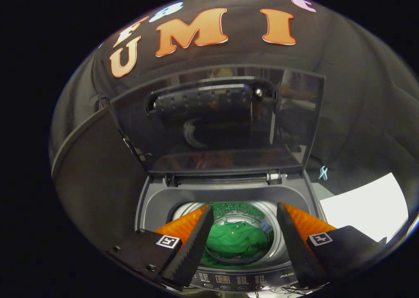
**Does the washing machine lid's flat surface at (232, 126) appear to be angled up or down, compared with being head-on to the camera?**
down

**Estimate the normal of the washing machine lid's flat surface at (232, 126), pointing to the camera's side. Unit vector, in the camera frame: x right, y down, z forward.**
x=-0.15, y=0.62, z=-0.77

